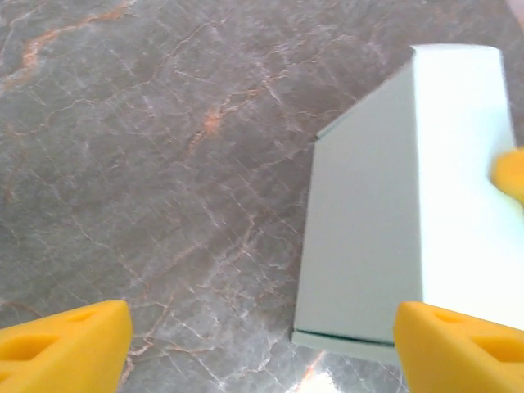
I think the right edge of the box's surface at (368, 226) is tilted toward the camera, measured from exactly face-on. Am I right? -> yes
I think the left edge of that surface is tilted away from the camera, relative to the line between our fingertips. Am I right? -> yes
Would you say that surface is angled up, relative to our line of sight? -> yes
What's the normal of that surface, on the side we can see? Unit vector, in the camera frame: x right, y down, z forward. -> (-0.92, -0.27, -0.30)
